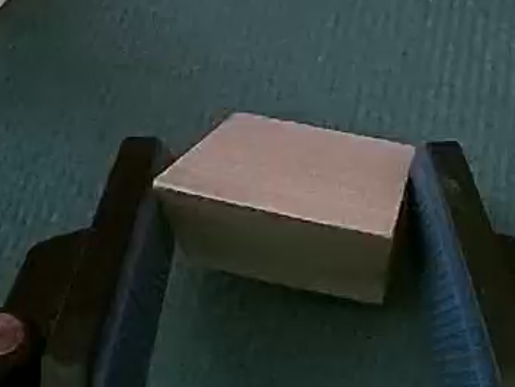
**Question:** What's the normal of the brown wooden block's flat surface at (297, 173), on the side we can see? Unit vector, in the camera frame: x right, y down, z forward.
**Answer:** x=0.03, y=-0.78, z=-0.63

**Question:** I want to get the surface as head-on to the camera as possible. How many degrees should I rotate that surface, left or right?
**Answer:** turn it 5° left

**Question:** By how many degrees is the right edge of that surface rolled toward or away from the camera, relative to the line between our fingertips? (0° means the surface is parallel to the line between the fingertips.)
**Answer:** 3° away from the camera

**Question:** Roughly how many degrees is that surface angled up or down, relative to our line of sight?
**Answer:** 53° up

